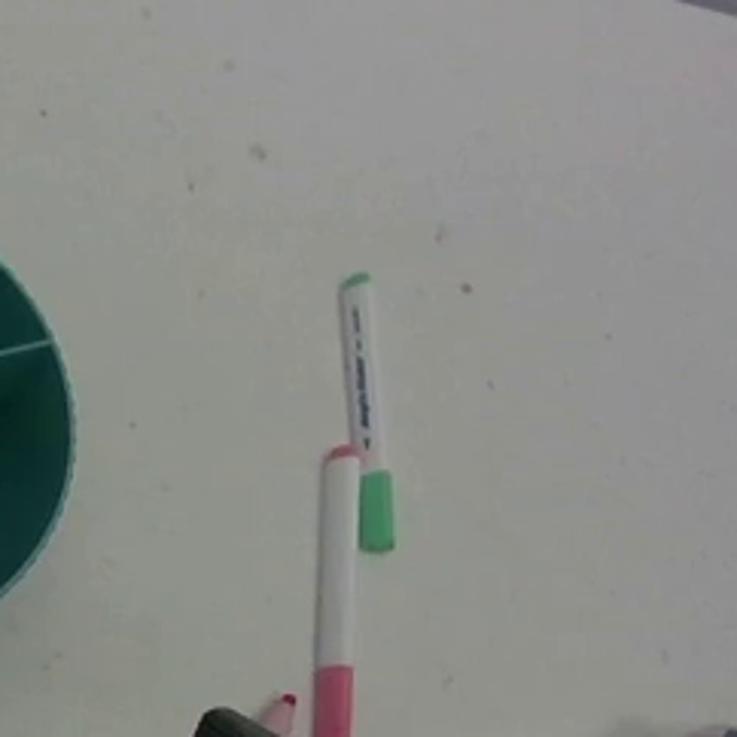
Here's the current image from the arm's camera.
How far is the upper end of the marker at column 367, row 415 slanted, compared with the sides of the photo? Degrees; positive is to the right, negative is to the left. -7
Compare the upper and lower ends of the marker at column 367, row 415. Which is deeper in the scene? the upper end
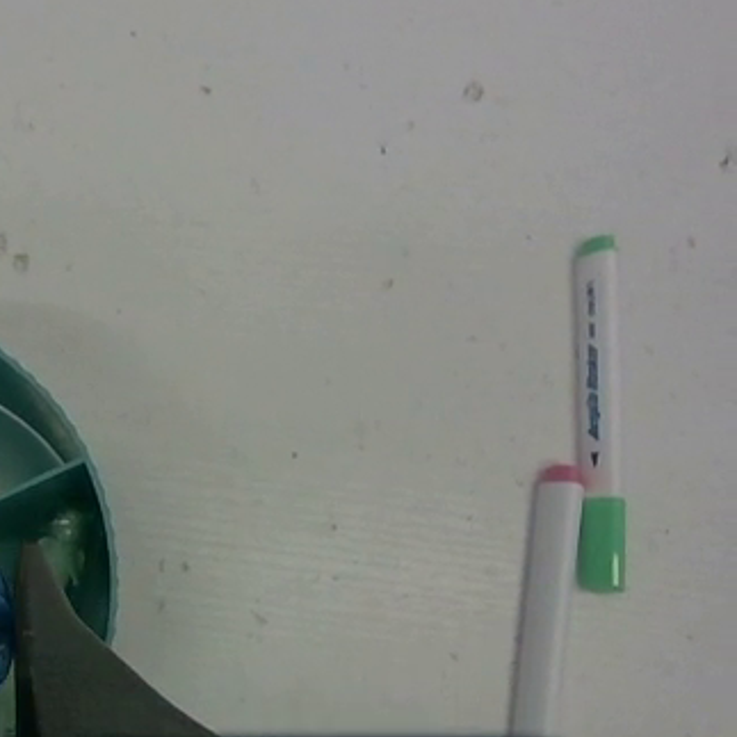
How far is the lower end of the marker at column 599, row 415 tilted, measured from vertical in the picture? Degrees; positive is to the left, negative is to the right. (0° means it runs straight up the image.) -1
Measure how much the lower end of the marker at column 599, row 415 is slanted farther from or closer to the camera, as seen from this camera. 17° closer to the camera
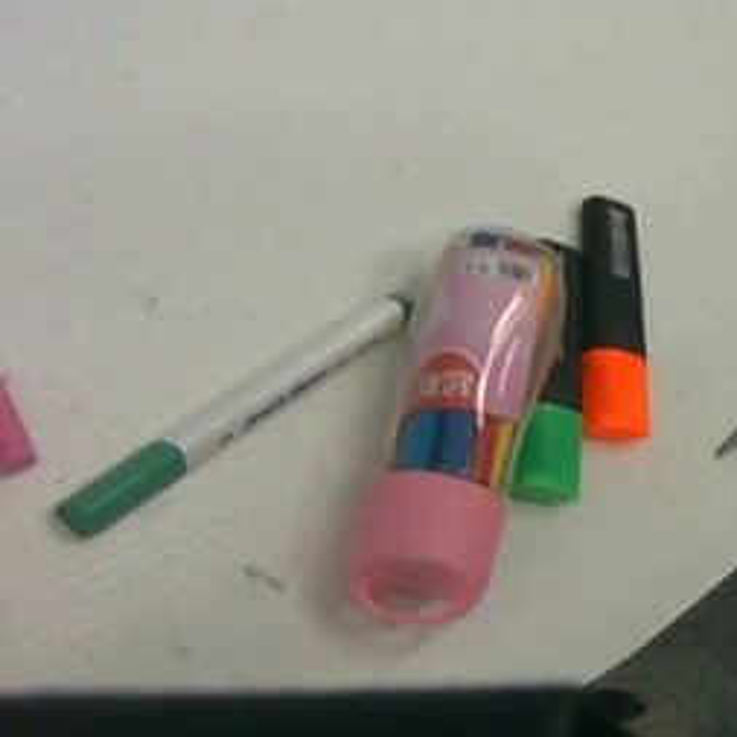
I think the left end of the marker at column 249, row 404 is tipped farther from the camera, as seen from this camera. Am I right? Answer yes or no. no
